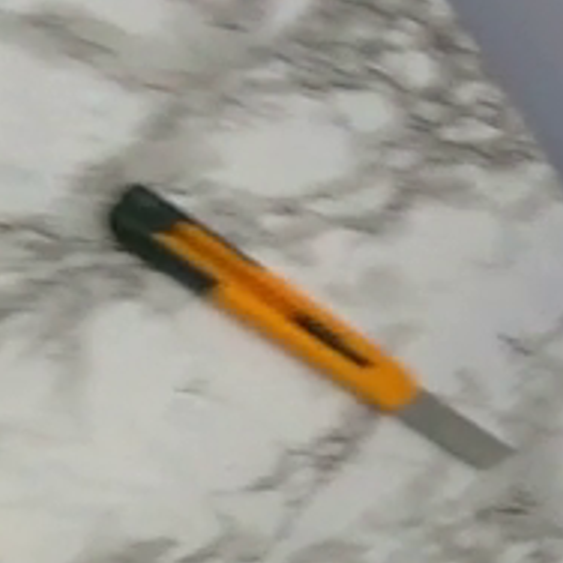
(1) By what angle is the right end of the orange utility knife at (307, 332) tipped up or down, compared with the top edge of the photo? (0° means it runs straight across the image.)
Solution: down by 34 degrees
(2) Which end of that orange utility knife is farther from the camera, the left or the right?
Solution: the right end
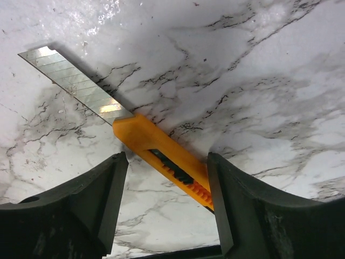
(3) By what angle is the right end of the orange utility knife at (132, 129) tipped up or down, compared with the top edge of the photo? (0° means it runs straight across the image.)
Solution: down by 39 degrees
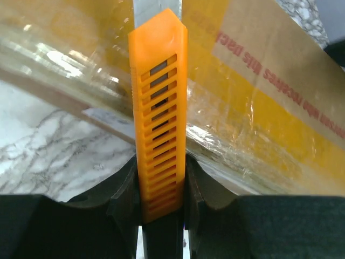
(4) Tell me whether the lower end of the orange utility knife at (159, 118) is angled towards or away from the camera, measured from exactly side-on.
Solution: away from the camera
